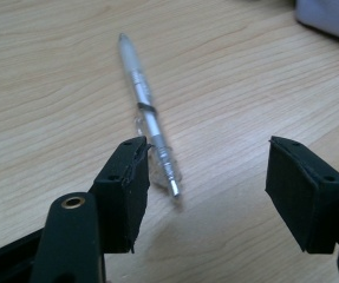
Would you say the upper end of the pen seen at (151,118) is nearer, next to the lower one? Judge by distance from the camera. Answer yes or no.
No

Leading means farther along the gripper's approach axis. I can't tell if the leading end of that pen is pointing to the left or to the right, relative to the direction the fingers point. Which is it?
To the left

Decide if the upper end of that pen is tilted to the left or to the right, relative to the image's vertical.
To the left

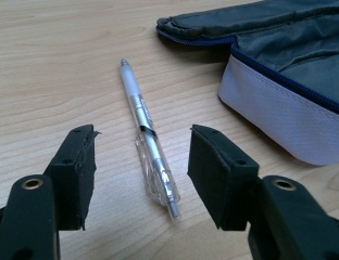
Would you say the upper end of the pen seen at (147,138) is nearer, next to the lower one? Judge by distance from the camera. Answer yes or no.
No

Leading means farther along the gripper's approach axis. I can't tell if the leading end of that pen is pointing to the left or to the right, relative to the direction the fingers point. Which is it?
To the left

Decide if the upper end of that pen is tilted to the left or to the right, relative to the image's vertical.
To the left

